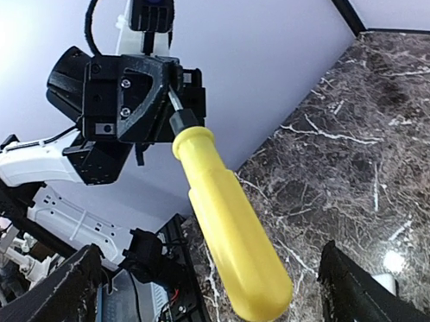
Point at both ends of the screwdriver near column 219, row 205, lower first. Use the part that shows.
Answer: column 272, row 320 and column 170, row 88
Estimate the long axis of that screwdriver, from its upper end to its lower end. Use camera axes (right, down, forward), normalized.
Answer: [0.33, 0.68, -0.65]
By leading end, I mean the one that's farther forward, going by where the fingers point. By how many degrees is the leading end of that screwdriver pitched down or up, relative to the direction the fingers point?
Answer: Up by 12°.
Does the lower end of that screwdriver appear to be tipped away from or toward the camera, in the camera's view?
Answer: Toward the camera.
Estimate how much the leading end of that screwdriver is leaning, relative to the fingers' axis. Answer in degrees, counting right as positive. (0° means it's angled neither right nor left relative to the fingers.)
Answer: -19
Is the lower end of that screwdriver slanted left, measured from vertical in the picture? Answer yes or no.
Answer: No.
